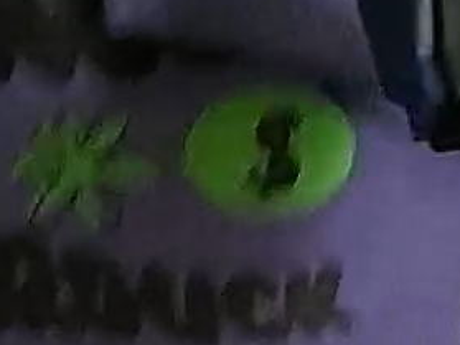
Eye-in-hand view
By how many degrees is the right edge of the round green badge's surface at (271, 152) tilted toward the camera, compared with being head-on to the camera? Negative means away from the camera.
-30

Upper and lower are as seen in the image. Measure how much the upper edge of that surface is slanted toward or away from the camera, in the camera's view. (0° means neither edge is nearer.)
toward by 4 degrees

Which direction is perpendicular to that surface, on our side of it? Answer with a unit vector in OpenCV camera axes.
[0.46, 0.09, -0.88]

